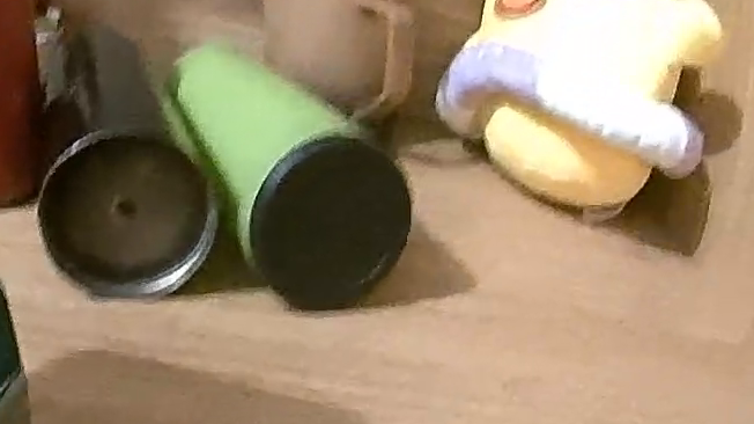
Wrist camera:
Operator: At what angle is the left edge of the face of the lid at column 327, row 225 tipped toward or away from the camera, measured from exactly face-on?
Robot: Toward by 25°
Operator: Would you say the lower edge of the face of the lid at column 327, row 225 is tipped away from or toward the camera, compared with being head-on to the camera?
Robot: Away
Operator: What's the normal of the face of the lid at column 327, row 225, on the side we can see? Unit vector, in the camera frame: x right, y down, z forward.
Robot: x=0.45, y=0.37, z=-0.81
